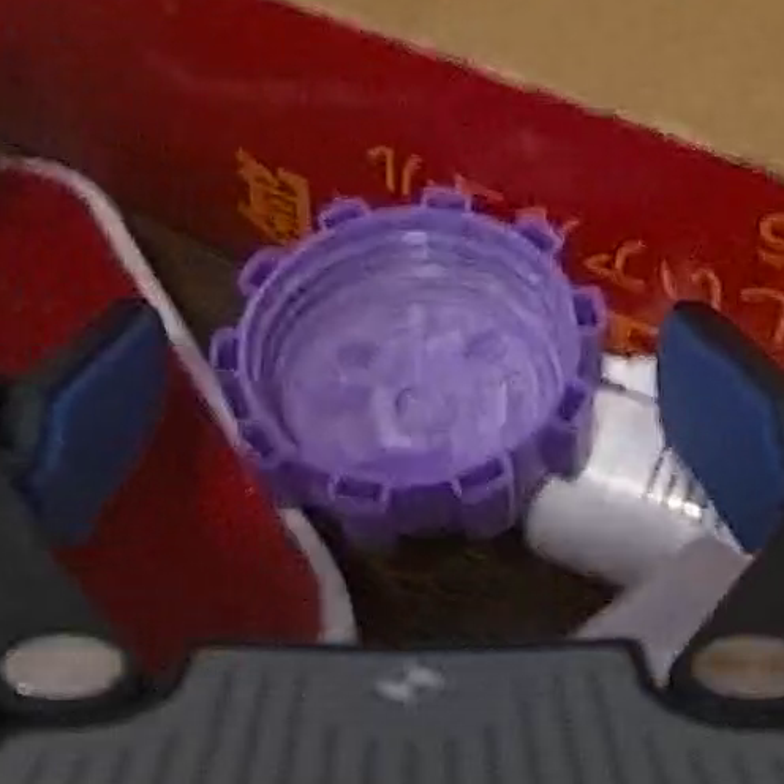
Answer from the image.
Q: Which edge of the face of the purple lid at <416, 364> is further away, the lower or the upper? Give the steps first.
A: Normal (right, down, forward): [-0.11, -0.47, -0.87]
Result: Upper.
